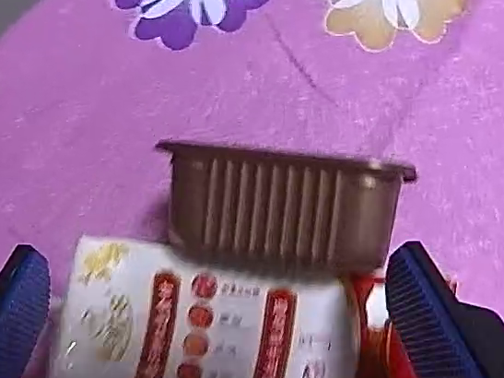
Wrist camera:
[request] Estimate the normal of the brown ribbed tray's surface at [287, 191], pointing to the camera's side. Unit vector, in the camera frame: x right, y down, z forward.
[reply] x=-0.26, y=0.15, z=-0.95
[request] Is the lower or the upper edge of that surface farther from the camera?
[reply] lower
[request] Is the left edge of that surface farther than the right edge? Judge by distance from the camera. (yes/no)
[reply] yes
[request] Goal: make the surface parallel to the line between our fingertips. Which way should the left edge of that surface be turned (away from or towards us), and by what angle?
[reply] turn it 20° towards us
